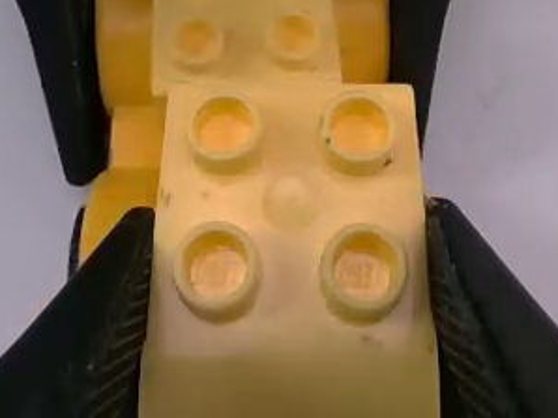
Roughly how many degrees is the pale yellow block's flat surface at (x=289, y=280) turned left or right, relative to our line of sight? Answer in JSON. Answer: {"direction": "right", "degrees": 2}
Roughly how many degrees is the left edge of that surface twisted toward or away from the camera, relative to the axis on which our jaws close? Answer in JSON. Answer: {"direction": "toward", "degrees": 2}
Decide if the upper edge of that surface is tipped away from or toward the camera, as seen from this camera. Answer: Away
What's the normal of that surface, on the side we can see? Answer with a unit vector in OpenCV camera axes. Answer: (0.02, -0.28, -0.96)
